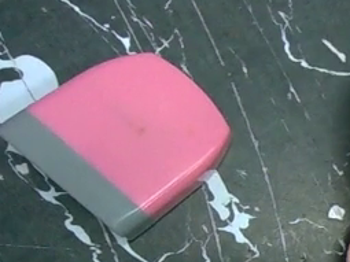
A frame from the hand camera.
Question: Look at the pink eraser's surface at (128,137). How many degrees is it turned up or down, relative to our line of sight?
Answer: up by 12 deg

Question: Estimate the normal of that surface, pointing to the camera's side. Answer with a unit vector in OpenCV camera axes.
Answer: (0.01, -0.22, -0.97)

